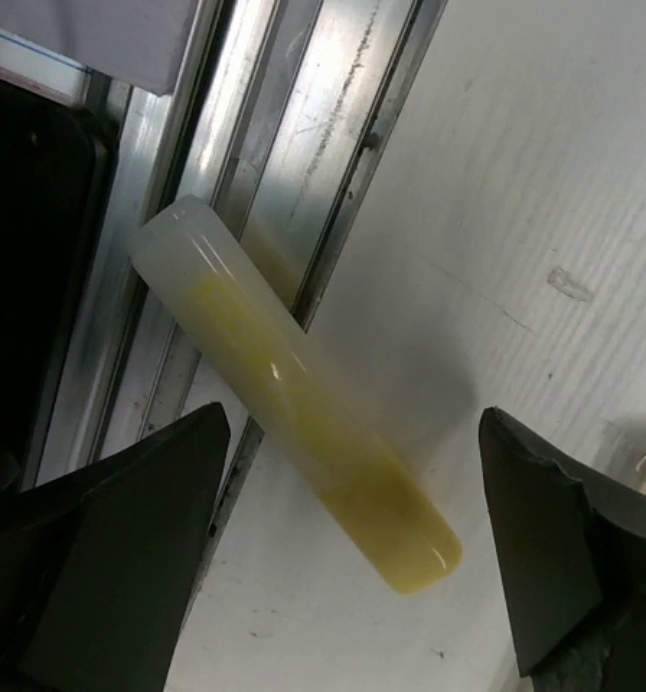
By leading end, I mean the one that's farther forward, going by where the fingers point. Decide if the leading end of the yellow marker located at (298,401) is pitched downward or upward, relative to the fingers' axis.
up
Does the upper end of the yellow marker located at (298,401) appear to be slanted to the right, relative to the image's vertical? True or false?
false
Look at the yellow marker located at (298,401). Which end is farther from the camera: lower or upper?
lower
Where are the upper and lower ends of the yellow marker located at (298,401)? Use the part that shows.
(153,217) and (442,581)
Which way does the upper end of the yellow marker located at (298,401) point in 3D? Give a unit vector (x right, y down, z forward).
x=-0.59, y=-0.79, z=-0.16
